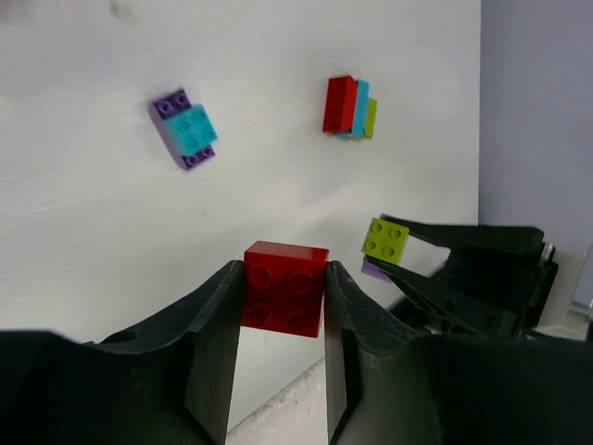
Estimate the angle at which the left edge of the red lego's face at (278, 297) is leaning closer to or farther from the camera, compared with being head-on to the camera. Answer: 7 degrees farther
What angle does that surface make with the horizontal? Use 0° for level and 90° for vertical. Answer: 44 degrees
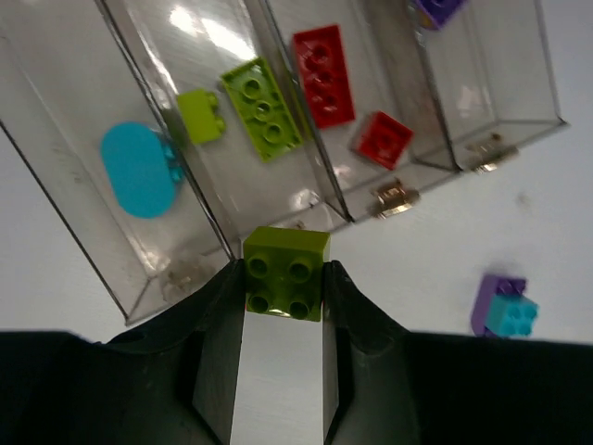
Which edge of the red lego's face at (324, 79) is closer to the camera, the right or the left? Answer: Left
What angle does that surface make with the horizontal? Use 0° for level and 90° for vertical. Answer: 1 degree
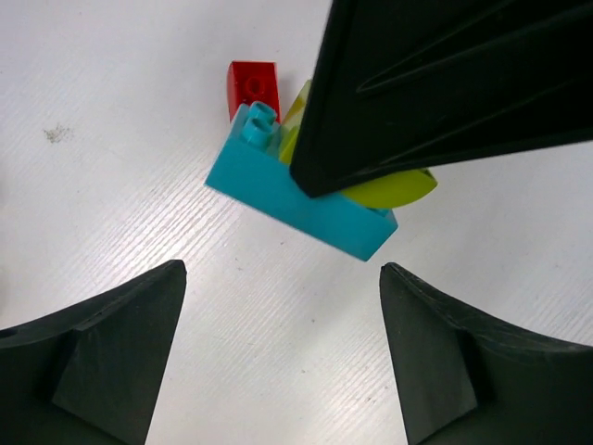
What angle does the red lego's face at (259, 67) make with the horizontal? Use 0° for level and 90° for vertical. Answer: 9 degrees
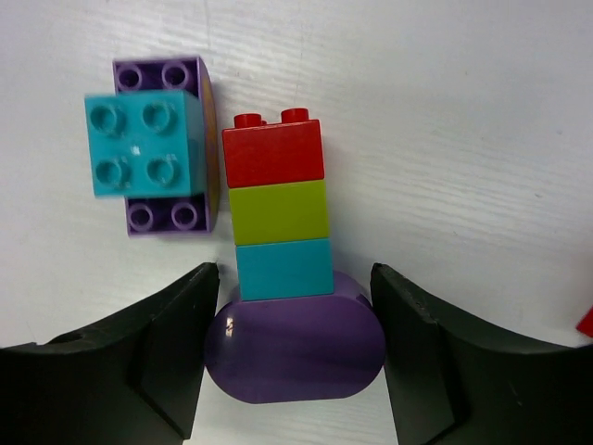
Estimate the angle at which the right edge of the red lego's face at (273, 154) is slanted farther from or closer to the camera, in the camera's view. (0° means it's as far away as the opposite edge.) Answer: 5 degrees closer
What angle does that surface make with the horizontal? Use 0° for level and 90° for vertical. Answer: 3 degrees
